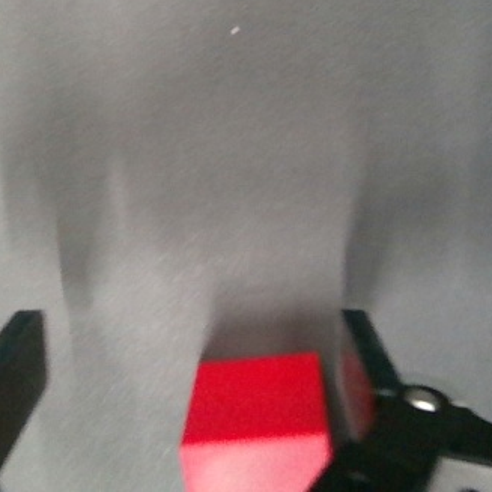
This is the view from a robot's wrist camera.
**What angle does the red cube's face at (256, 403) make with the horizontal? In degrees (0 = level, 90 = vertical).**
85 deg.

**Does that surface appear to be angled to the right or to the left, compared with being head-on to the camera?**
Left.

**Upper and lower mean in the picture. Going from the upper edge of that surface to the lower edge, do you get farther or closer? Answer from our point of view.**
Closer.

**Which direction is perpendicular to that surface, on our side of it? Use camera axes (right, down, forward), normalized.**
[-0.12, -0.90, -0.41]

